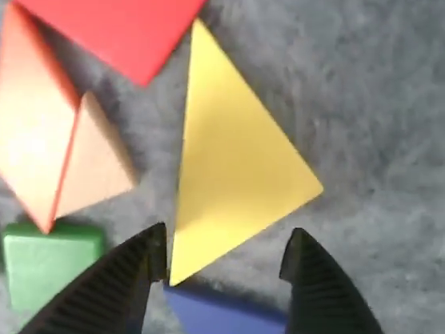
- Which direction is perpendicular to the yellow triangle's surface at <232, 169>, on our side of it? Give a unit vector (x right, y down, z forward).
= [0.05, 0.38, -0.92]
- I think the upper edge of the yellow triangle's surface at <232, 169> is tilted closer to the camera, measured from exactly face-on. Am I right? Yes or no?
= yes
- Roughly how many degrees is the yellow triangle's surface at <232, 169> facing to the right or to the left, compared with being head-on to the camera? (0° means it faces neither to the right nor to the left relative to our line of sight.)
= 5 degrees right
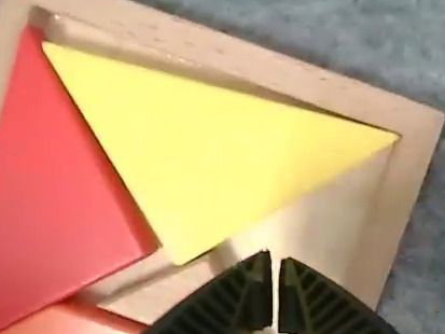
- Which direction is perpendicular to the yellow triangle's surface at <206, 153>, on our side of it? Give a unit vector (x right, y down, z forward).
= [-0.17, 0.03, -0.98]
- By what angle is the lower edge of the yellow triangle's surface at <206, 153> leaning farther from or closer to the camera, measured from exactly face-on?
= 0 degrees
